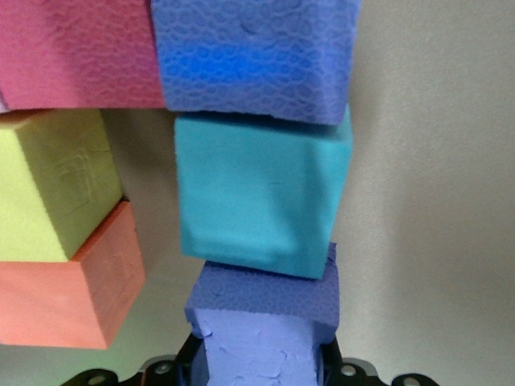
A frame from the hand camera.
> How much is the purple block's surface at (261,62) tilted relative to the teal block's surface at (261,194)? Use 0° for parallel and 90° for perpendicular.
2°.
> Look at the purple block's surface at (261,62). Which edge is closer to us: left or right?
The right edge.
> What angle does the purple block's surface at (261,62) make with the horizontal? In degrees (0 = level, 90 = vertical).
2°.
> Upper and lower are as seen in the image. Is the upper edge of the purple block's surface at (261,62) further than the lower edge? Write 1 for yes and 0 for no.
0
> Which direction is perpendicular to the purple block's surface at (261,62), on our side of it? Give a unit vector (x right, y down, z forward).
x=-0.17, y=0.47, z=-0.86
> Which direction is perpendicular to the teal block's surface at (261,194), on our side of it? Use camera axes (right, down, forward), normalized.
x=-0.20, y=0.45, z=-0.87
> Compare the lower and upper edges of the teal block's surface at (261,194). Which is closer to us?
The upper edge.
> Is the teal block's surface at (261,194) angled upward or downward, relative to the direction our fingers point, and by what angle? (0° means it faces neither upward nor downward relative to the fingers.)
Downward by 26°.
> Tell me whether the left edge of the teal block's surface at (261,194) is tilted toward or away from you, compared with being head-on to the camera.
Away from me.
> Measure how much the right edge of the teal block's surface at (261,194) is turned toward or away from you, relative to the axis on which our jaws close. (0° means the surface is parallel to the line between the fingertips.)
Toward me by 8°.
